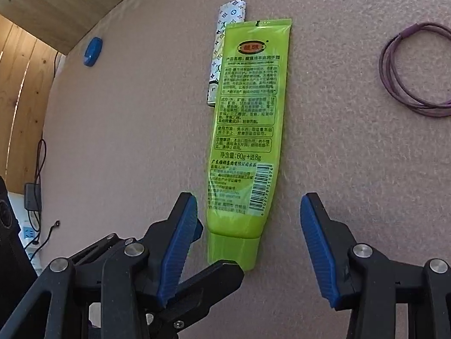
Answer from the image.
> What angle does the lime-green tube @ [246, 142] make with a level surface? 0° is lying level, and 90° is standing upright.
5°
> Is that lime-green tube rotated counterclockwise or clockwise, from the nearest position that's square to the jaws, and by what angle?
CW by 7°
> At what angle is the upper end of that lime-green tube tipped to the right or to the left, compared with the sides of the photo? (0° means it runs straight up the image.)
Right by 6°
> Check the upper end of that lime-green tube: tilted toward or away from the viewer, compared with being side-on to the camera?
Away
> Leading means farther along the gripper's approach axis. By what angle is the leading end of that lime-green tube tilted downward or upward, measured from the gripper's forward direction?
Up by 59°
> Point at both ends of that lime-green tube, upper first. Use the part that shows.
[259, 15] and [233, 269]
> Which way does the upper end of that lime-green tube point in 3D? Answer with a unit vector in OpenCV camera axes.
x=0.12, y=-0.99, z=0.12
